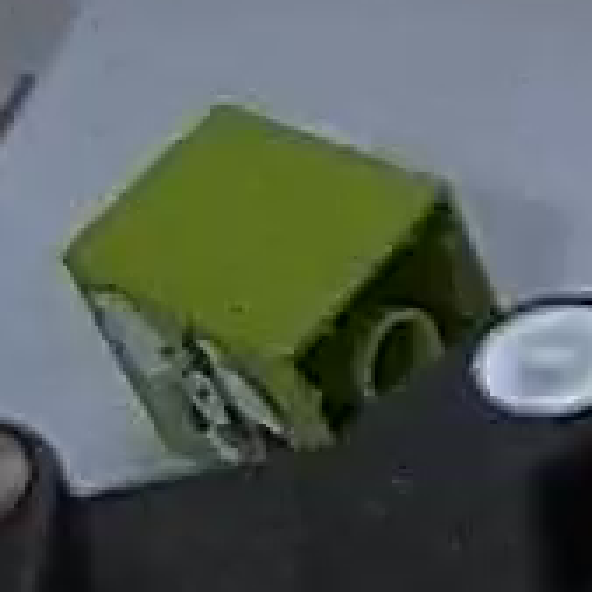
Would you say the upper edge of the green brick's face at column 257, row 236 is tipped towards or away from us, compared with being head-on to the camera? away
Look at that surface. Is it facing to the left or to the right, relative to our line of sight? left
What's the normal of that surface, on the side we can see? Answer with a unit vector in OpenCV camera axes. [-0.33, -0.71, -0.63]
